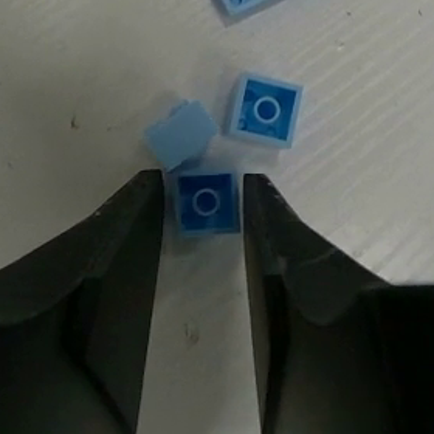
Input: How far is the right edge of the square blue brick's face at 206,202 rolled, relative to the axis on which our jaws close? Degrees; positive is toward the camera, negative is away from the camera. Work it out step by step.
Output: Normal (right, down, forward): [0.03, 0.04, -1.00]
Line between the fingertips: [1.00, 0.00, -0.03]
Result: -3
